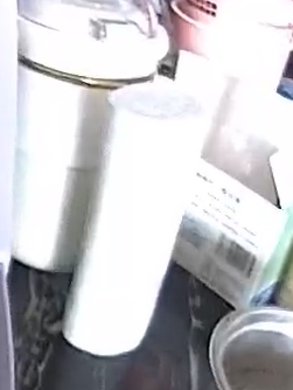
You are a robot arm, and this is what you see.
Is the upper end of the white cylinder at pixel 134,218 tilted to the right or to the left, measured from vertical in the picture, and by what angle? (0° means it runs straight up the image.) 13° right.
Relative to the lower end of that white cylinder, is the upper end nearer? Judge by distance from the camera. Yes.
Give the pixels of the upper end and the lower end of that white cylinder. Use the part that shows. 162,79 and 98,355
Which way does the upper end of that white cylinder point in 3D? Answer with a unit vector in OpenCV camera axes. [0.22, -0.86, -0.46]
